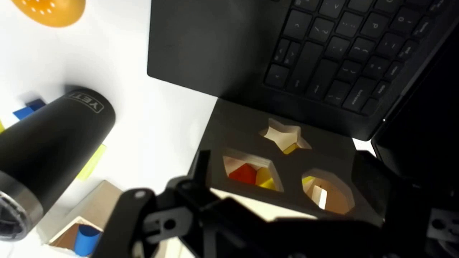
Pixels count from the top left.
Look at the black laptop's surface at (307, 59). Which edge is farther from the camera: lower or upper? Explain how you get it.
Normal (right, down, forward): [-0.17, 0.56, -0.81]
Result: lower

